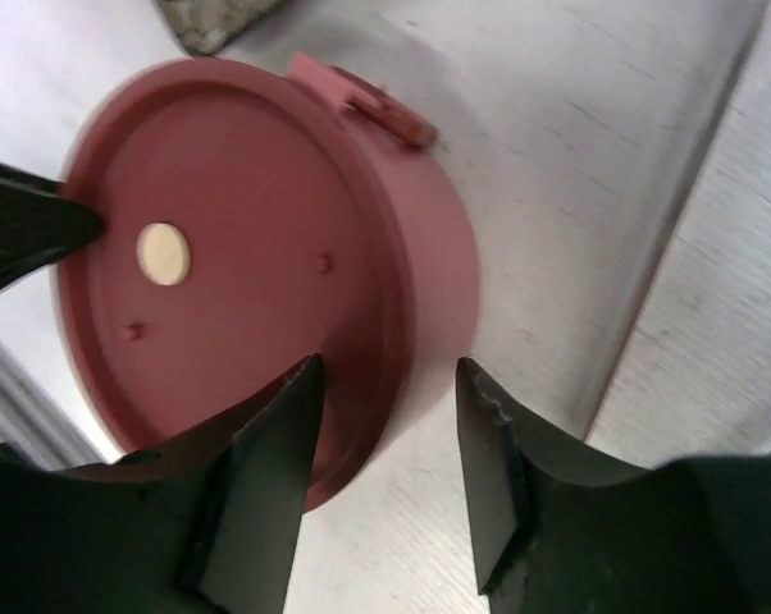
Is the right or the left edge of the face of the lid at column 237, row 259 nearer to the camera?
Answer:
right
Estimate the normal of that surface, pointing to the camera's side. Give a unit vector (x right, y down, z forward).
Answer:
(-0.45, 0.15, -0.88)
